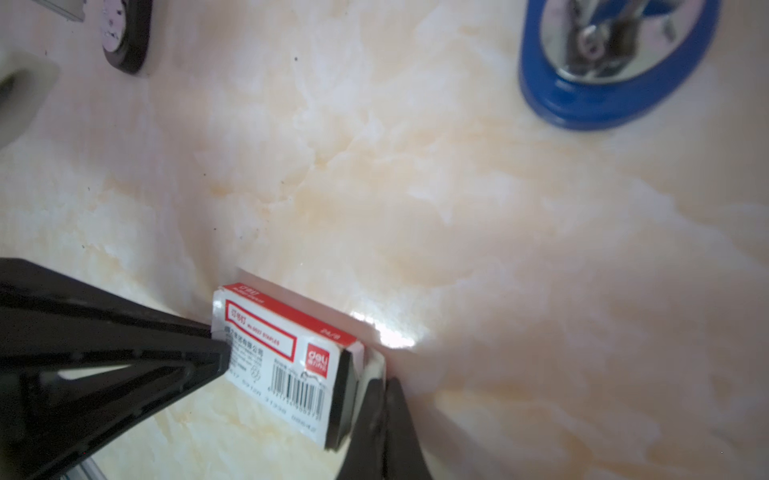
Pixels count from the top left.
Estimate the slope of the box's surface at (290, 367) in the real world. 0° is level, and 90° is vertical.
0 degrees.

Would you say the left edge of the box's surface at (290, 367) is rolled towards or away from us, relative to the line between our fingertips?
Away.

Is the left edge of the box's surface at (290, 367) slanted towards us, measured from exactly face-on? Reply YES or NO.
NO

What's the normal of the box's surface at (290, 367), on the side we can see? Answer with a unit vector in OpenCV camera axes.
x=-0.43, y=0.05, z=-0.90

